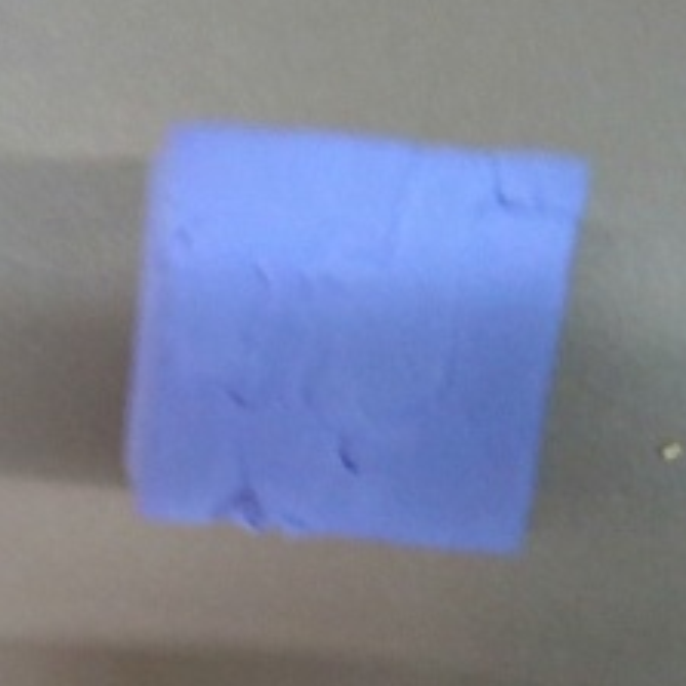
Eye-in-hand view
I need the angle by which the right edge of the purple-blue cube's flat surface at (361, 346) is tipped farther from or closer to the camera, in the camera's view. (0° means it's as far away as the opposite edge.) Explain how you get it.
Normal (right, down, forward): (0.23, 0.03, -0.97)
Result: 14 degrees farther from the camera
